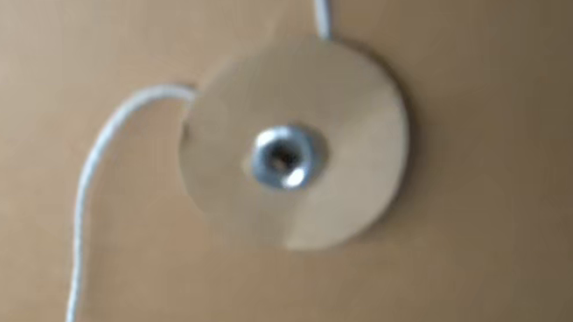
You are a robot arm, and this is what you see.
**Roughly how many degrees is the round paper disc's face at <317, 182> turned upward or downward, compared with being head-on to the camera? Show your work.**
Normal (right, down, forward): x=0.10, y=0.31, z=-0.95
Result: Down by 20 degrees.

